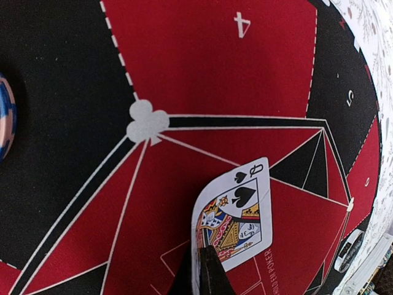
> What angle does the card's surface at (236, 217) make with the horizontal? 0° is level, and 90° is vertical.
1 deg
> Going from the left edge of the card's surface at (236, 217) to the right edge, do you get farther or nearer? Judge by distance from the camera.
Farther
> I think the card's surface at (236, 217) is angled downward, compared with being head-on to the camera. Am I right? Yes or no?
Yes
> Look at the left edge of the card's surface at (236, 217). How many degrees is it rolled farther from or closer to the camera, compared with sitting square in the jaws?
25 deg closer
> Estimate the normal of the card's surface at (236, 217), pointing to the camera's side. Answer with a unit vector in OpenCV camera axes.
(0.41, 0.16, -0.90)
